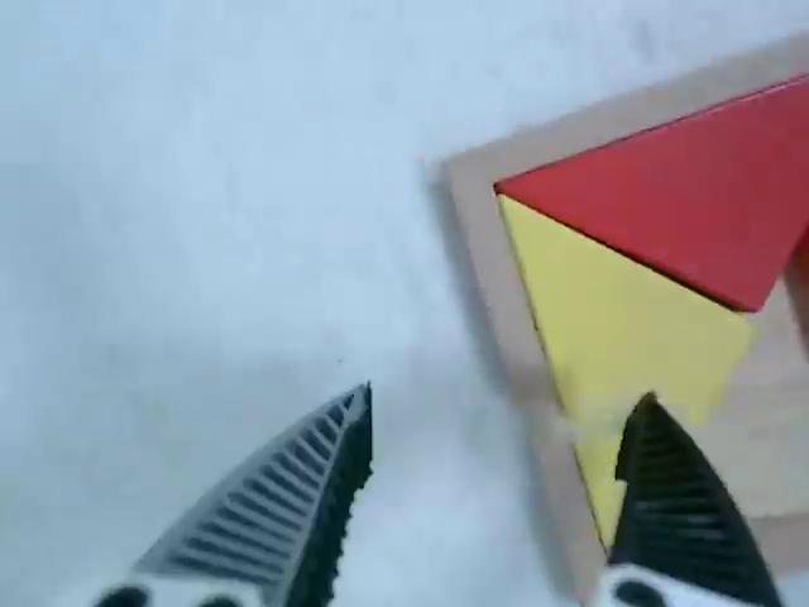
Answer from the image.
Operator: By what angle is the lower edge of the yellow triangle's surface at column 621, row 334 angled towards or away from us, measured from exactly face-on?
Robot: away by 6°
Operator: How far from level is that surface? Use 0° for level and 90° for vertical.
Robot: 0°
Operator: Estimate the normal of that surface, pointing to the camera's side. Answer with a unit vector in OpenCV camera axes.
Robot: [-0.11, 0.04, -0.99]
